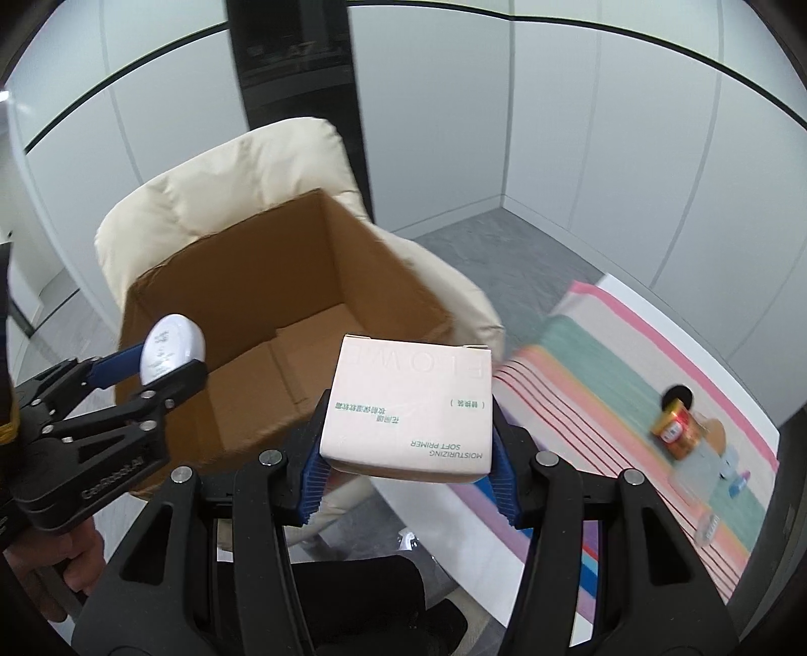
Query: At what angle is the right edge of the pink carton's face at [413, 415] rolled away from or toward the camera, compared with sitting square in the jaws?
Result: 2 degrees toward
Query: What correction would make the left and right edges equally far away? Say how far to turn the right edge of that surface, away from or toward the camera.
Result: 0 degrees
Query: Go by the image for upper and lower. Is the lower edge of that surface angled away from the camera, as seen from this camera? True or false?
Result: false
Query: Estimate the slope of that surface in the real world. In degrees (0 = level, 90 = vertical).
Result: 13 degrees
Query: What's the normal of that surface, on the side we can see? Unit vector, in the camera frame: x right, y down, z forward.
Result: x=-0.03, y=-0.46, z=-0.89
